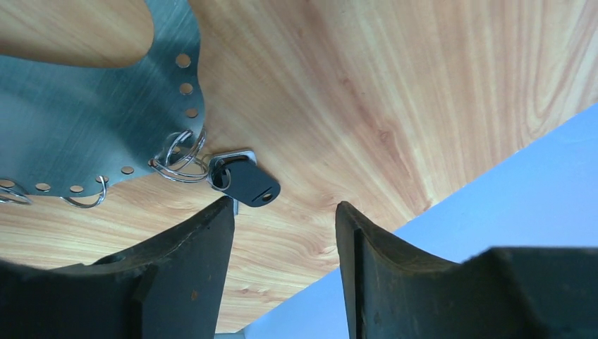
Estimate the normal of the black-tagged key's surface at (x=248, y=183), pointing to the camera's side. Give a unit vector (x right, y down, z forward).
(0.42, 0.69, -0.59)
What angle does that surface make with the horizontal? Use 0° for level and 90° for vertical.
4°.
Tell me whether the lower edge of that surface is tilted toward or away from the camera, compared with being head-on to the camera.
Away from the camera.
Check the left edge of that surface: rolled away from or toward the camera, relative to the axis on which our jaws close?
Toward the camera.
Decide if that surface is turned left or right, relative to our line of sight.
Right.
